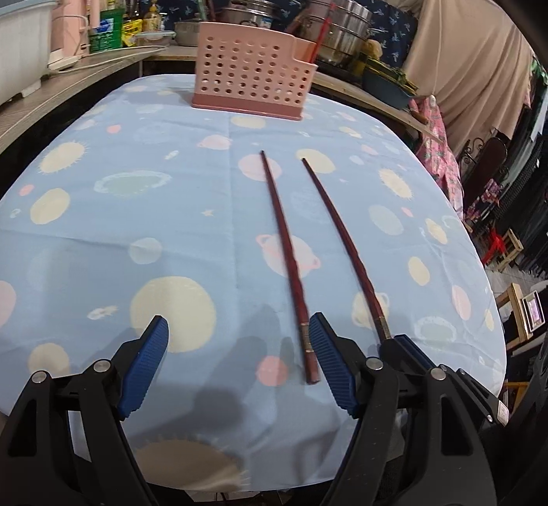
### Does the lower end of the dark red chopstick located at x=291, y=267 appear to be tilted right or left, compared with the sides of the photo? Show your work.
Ends: lower x=312, y=384; upper x=261, y=151
Result: right

